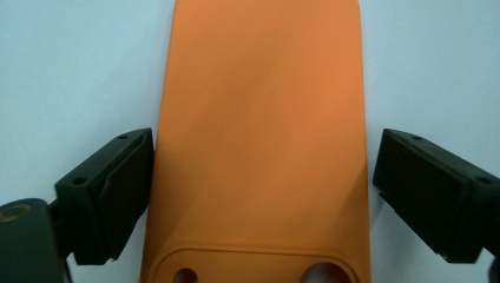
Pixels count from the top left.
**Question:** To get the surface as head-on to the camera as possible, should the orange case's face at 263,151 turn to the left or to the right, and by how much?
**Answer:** turn it 4° to the left

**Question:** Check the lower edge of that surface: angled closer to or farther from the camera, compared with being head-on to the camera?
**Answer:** closer to the camera

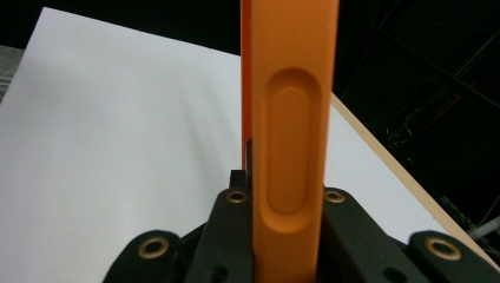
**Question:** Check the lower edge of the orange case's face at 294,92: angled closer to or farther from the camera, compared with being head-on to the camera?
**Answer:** farther from the camera

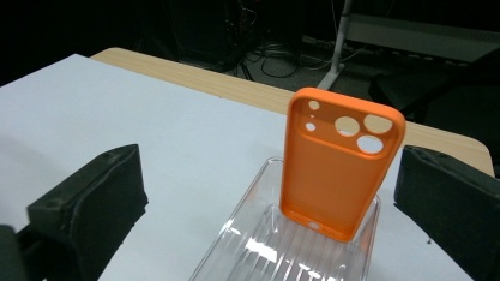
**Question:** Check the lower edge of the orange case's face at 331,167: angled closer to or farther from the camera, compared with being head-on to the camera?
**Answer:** farther from the camera

